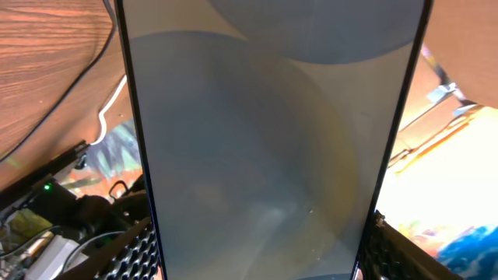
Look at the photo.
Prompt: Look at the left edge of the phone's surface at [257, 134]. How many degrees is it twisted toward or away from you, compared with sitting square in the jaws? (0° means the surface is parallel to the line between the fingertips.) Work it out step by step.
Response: Normal (right, down, forward): x=0.02, y=0.39, z=-0.92
Line between the fingertips: x=1.00, y=0.01, z=0.00
Result: 1° toward me

